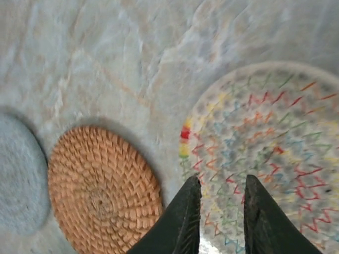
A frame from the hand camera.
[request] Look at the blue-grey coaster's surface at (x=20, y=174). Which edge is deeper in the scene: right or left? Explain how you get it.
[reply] Normal (right, down, forward): (-0.55, 0.23, -0.80)
Result: the left edge
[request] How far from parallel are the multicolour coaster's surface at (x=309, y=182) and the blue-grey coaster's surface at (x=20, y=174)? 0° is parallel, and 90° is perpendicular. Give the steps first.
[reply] Normal (right, down, forward): (-0.56, 0.09, -0.82)
Other normal: (-0.55, 0.23, -0.80)
Result: 8 deg
